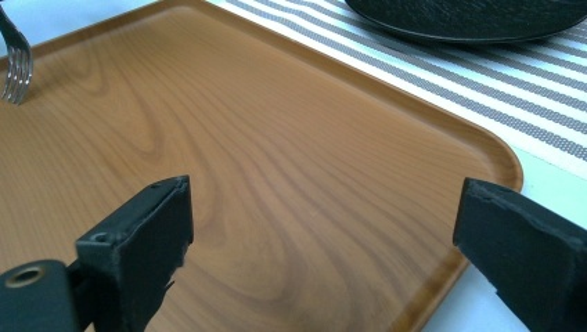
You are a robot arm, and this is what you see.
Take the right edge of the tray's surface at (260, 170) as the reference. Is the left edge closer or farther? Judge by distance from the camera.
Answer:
farther
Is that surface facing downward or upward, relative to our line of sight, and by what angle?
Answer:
40° up
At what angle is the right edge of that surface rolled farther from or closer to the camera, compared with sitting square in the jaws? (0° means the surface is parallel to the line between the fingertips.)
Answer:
5° closer
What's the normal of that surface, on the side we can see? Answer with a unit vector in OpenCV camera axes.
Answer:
[-0.08, -0.64, -0.76]
